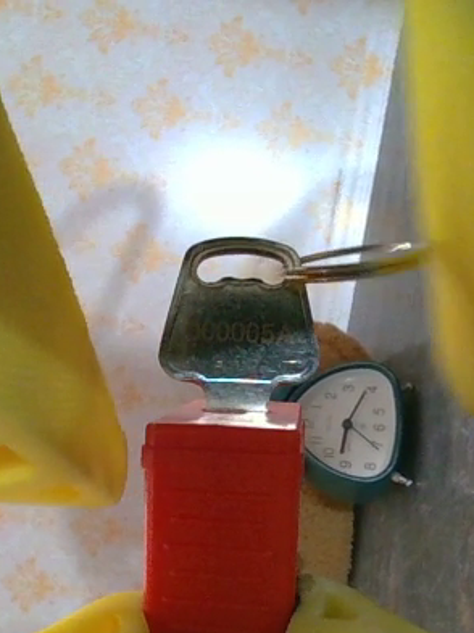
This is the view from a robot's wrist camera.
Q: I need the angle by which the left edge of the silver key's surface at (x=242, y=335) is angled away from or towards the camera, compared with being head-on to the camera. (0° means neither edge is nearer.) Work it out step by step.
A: Normal (right, down, forward): (-0.04, -0.29, -0.95)
Result: 2 deg away
